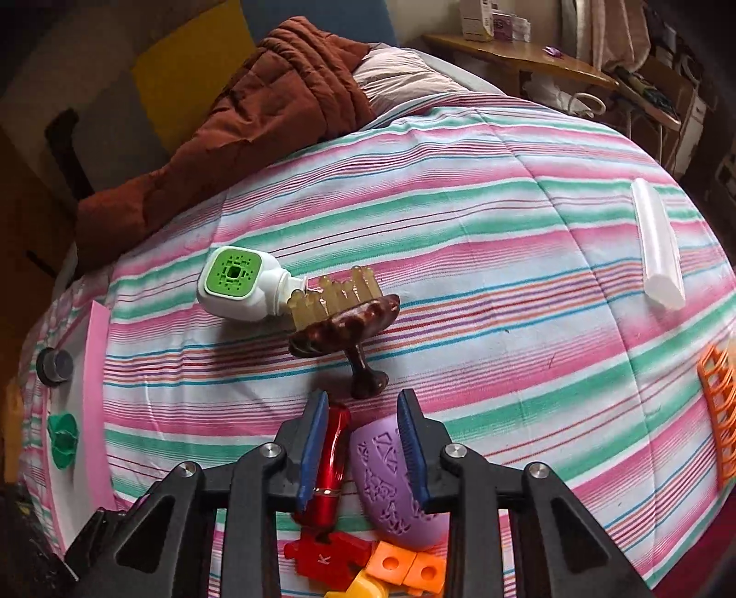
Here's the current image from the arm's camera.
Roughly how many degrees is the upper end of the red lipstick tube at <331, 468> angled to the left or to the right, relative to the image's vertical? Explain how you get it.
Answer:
Ends: upper <342, 404>; lower <320, 531>
Result: right by 10°
